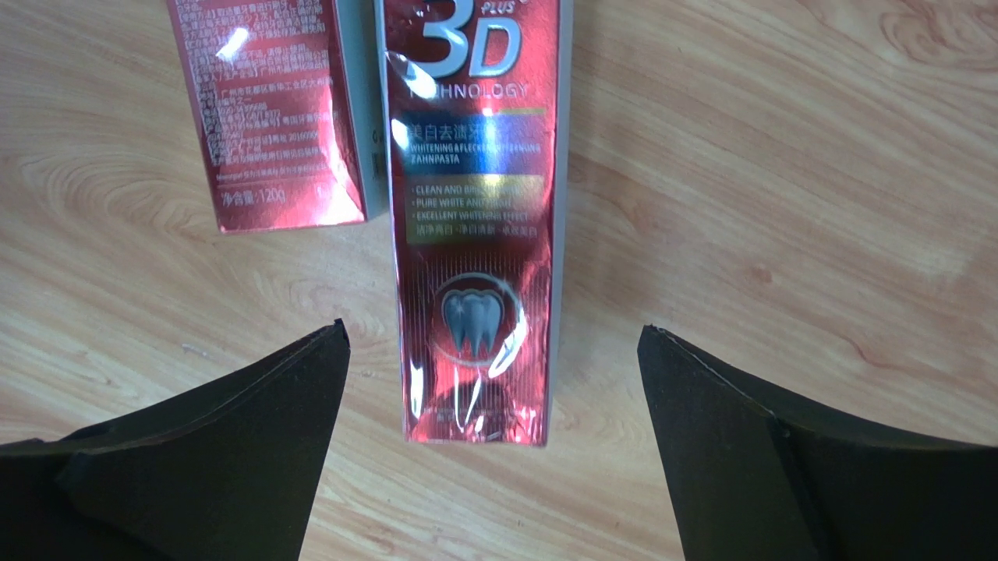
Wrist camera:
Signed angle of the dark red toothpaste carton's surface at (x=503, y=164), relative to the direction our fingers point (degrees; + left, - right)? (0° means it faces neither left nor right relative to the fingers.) 4
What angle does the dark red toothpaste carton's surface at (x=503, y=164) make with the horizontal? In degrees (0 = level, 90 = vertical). 2 degrees
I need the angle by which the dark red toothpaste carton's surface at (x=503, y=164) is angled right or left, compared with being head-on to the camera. 3 degrees left
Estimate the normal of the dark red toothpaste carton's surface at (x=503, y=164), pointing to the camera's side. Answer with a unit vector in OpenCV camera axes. (-0.06, 0.28, -0.96)
